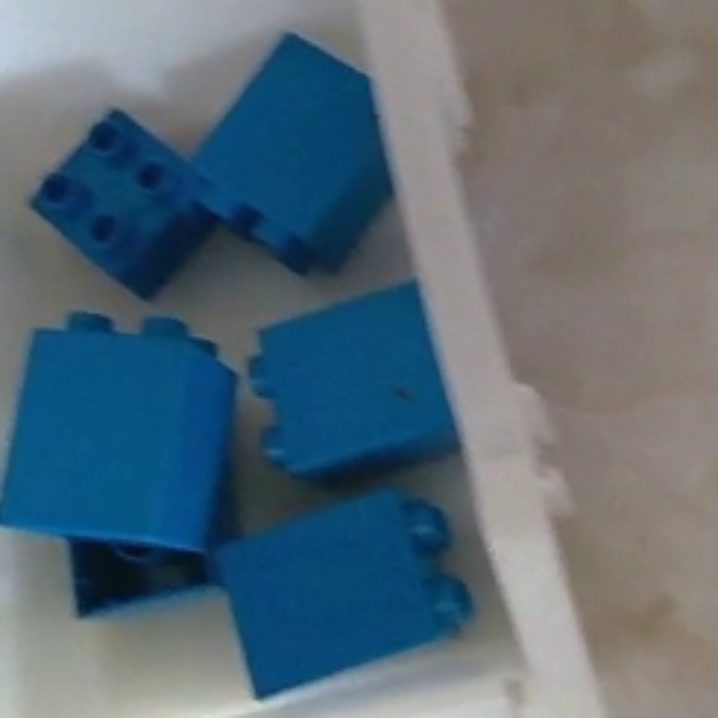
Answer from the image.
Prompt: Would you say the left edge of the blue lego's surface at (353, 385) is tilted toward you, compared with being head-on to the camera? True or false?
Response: false

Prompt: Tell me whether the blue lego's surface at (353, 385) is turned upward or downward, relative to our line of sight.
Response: upward

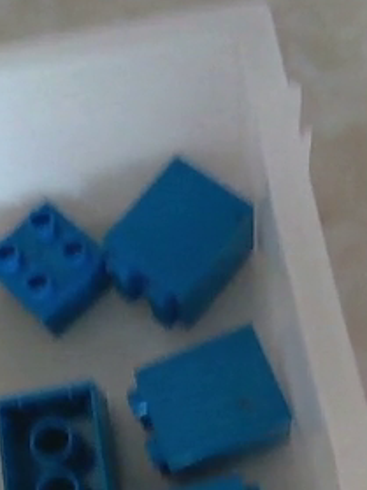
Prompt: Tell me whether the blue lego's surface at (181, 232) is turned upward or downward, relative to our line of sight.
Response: upward

